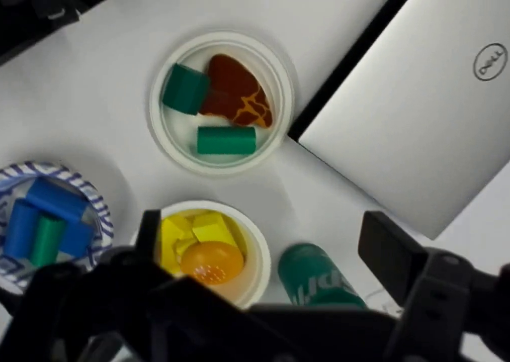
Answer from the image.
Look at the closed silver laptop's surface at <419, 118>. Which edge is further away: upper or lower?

The lower edge

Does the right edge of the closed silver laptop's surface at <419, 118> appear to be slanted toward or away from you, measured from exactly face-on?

Away from me

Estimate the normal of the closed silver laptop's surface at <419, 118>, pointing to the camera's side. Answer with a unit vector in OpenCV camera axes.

(0.21, 0.33, -0.92)

